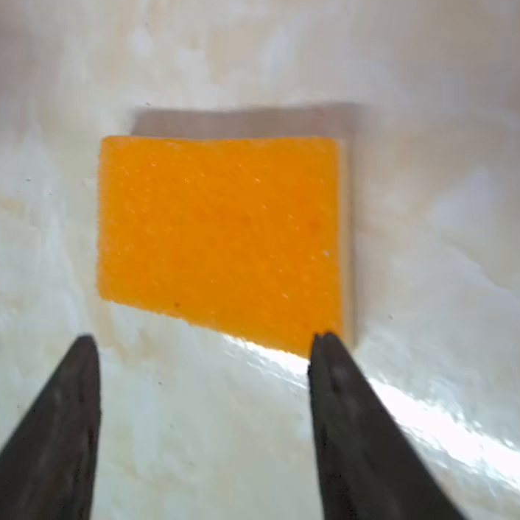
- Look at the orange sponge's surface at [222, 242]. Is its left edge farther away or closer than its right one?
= farther away
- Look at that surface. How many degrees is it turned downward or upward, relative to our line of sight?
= down by 12°
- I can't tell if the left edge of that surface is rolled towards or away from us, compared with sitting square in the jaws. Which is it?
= away
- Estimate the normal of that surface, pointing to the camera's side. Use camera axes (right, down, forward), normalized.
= x=-0.50, y=0.20, z=-0.84
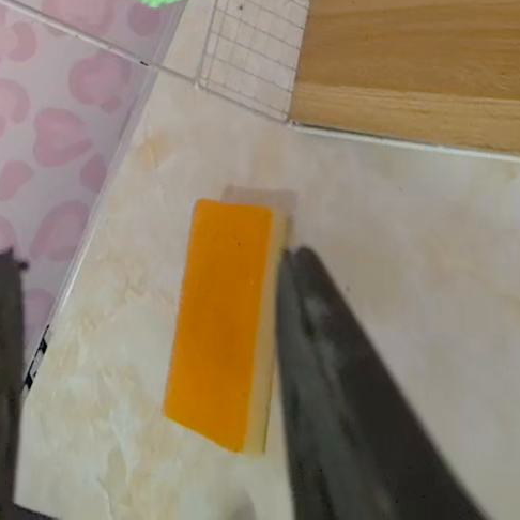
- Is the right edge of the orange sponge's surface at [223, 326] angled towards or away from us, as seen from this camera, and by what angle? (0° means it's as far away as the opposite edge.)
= towards by 46°
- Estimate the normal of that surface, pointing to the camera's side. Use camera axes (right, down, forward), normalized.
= x=-0.68, y=-0.14, z=-0.72
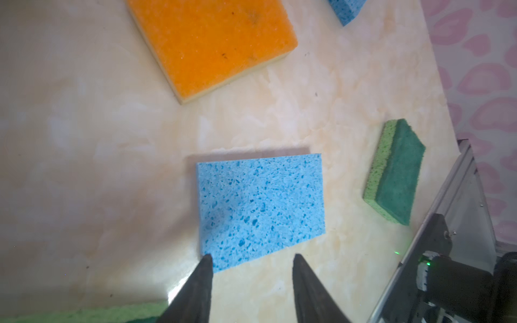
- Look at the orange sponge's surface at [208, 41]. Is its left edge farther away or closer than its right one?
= closer
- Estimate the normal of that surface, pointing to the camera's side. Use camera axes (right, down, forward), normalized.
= x=0.47, y=-0.01, z=-0.89
